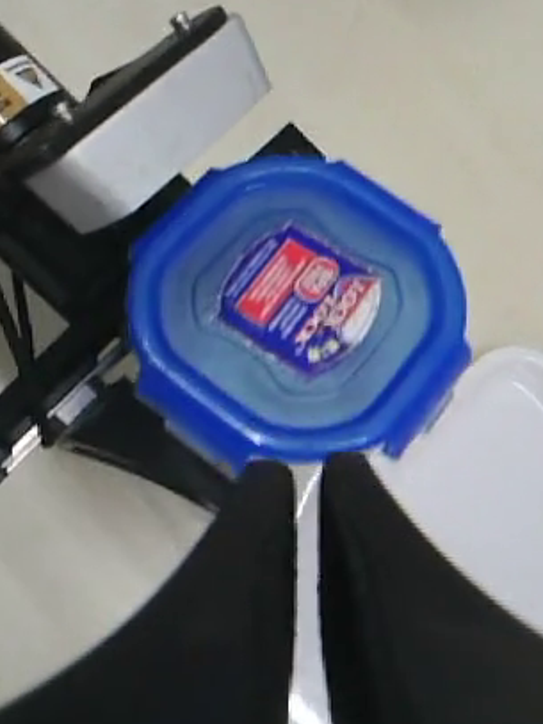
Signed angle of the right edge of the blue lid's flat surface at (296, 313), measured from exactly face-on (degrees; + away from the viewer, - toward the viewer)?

5

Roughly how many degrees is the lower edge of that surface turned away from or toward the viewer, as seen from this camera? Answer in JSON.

{"direction": "toward", "degrees": 23}

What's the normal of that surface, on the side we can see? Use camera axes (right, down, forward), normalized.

[0.06, -0.33, -0.94]

